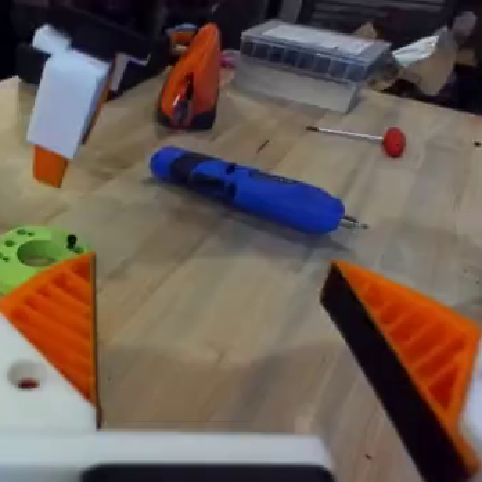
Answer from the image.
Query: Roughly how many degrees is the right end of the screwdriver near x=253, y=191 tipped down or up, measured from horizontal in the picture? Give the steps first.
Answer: Ends: right x=366, y=229; left x=151, y=157
Result: Down by 19 degrees
